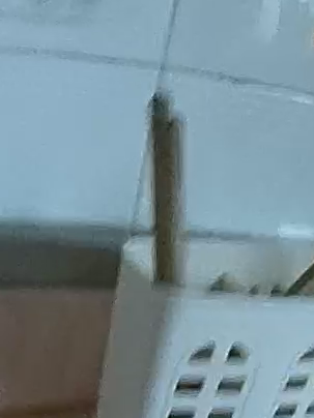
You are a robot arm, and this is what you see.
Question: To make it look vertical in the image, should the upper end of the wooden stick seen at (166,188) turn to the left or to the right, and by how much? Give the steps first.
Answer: Ends: upper (165,92); lower (167,285)
Result: 0°

